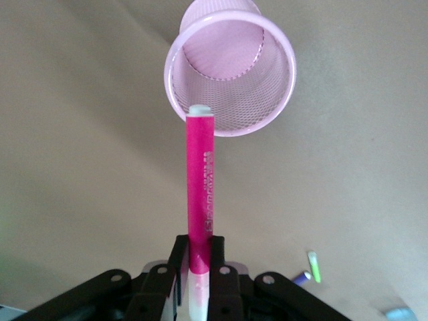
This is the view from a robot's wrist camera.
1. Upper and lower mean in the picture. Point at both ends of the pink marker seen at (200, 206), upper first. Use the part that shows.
(202, 105) and (198, 320)
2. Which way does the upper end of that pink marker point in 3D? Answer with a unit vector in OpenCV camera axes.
[0.03, -0.96, -0.29]
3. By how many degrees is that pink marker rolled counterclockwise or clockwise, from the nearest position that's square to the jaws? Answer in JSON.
{"direction": "clockwise", "degrees": 3}
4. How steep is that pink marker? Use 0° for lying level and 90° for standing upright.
25 deg
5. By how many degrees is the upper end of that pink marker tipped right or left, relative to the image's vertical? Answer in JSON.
{"direction": "right", "degrees": 1}
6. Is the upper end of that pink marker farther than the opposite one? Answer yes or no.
no
